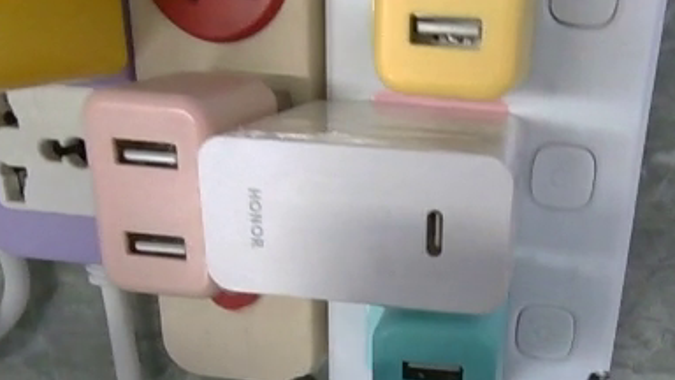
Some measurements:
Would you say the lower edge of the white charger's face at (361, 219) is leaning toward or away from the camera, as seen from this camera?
Away
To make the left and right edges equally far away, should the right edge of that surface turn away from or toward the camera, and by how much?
Turn it away from the camera by 15°
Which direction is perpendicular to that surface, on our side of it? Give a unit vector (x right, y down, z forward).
x=-0.28, y=0.20, z=-0.94
